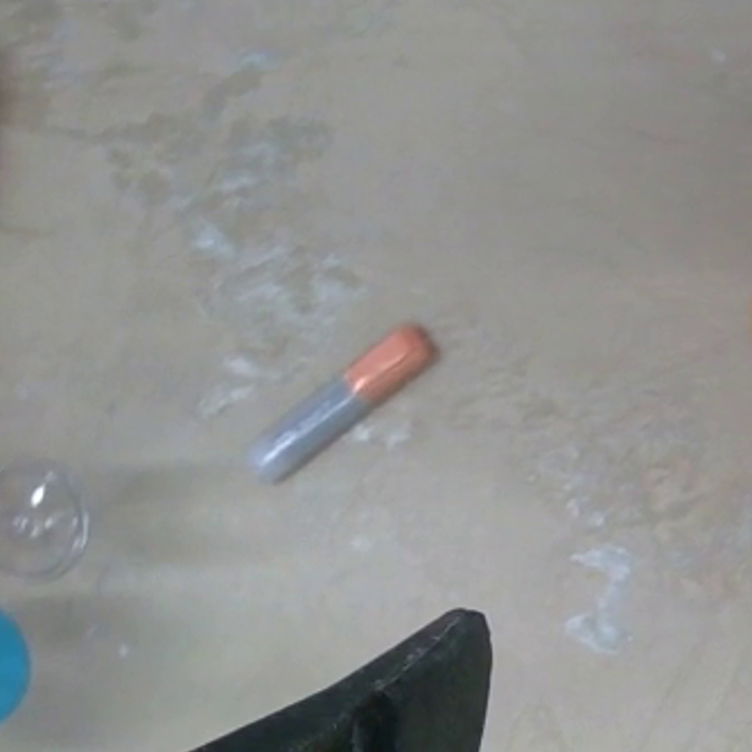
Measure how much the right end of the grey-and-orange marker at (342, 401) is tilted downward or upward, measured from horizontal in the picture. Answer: Up by 39 degrees
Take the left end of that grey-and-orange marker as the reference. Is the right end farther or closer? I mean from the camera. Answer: Closer
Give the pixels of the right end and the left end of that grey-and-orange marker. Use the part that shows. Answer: (425, 332) and (255, 472)
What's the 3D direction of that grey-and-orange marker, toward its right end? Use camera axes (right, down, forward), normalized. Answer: [0.73, -0.63, -0.27]
